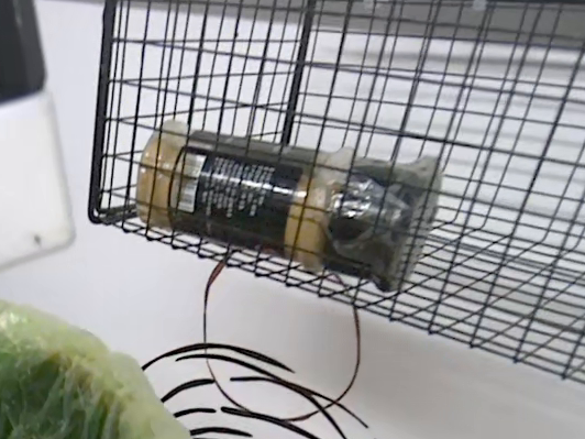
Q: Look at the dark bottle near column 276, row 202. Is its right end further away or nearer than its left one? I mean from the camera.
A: nearer
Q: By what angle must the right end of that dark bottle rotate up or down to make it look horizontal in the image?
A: turn it 14 degrees up
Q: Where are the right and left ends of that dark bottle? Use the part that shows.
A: column 425, row 239 and column 137, row 168
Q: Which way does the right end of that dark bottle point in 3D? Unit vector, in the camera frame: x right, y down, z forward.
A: [0.91, 0.26, -0.32]
